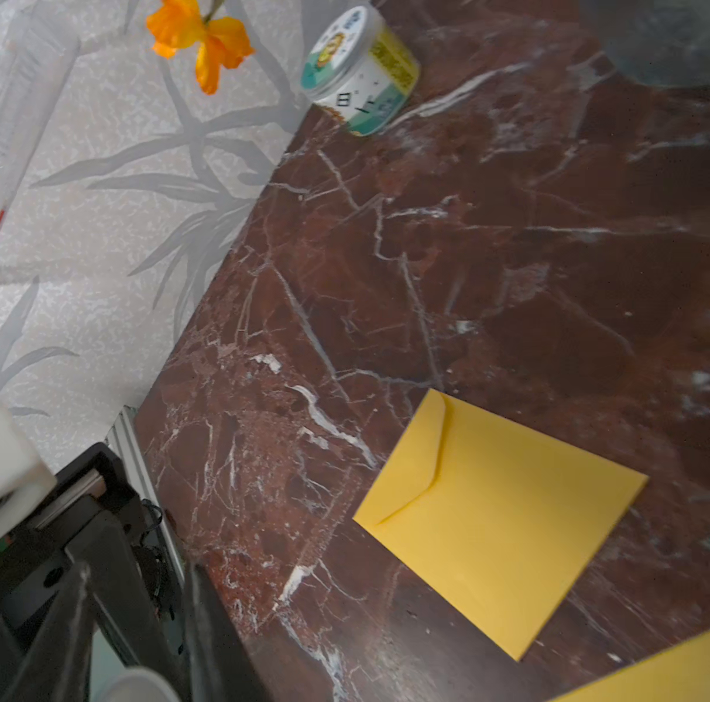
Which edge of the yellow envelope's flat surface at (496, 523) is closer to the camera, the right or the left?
Right
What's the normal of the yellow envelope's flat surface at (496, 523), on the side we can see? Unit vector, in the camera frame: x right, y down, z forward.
x=-0.54, y=-0.37, z=-0.76
